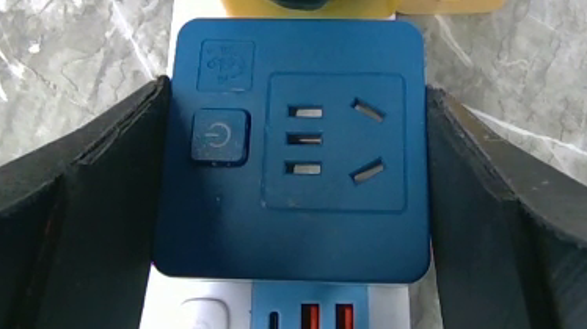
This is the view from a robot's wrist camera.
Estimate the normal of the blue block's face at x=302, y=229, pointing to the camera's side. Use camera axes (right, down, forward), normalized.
(-0.08, -0.16, -0.98)
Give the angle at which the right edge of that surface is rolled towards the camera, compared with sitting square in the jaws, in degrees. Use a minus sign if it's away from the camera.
2
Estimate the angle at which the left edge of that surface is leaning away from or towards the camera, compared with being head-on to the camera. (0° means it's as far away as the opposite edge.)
away by 4°
